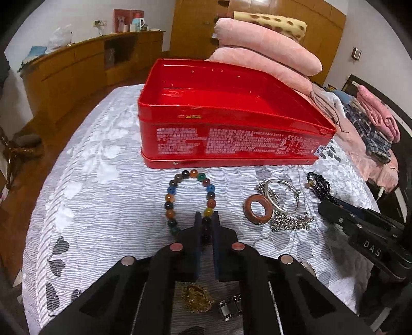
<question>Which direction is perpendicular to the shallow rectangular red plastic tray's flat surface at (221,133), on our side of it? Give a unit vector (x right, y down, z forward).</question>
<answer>(0.18, 0.74, -0.65)</answer>
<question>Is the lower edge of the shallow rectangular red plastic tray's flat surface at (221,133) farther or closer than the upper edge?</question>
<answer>farther</answer>
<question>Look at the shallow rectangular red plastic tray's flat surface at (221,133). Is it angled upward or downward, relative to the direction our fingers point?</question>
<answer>downward</answer>
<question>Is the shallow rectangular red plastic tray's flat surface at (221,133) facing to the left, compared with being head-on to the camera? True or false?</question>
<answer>false</answer>
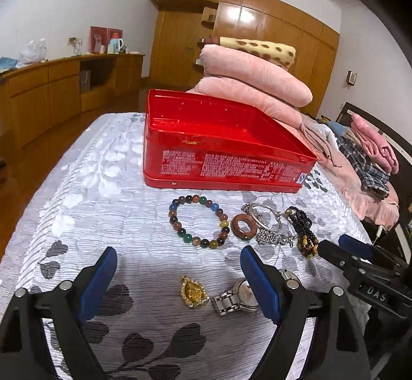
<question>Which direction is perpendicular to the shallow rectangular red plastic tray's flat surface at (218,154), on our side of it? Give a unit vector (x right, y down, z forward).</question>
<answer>(0.24, 0.66, -0.71)</answer>
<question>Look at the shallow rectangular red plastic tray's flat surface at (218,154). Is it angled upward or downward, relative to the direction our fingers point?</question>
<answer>downward</answer>
